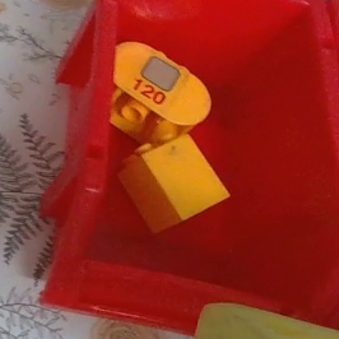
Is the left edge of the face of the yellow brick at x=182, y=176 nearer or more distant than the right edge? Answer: Nearer.
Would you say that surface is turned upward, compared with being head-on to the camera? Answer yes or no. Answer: Yes.
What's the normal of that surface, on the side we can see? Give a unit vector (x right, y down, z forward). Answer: (0.46, -0.34, -0.82)
